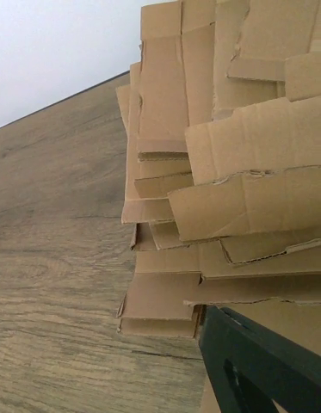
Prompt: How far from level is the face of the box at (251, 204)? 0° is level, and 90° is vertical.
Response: 71 deg

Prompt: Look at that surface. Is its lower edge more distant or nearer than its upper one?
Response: more distant

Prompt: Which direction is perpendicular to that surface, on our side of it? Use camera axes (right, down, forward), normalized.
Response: [-0.04, 0.57, -0.82]

